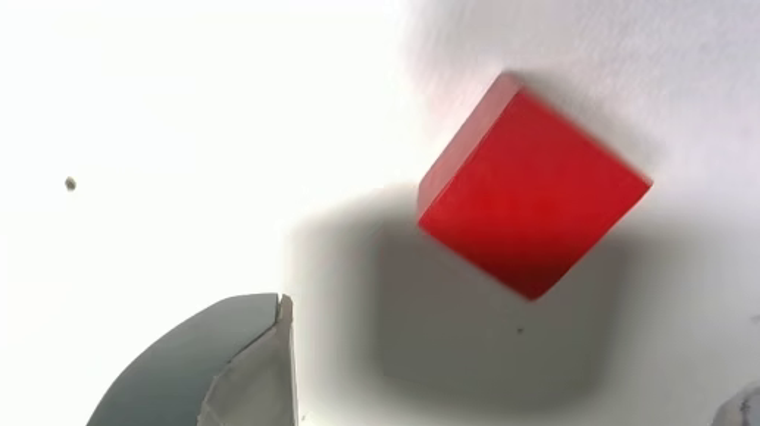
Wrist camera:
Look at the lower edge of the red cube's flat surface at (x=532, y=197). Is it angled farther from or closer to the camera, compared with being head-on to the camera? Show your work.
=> Normal (right, down, forward): [-0.07, 0.29, -0.95]
Result: farther from the camera
